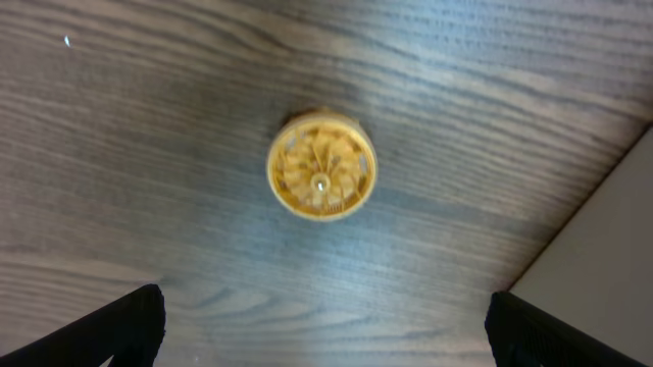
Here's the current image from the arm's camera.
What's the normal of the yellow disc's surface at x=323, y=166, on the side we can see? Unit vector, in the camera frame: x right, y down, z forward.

[-0.01, 0.38, -0.92]

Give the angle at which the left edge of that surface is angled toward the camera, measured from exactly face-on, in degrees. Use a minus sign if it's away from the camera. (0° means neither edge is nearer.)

-1

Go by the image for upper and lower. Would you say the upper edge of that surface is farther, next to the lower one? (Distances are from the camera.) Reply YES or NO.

NO

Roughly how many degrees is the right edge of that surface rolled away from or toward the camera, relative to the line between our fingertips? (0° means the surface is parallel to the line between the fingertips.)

0°.

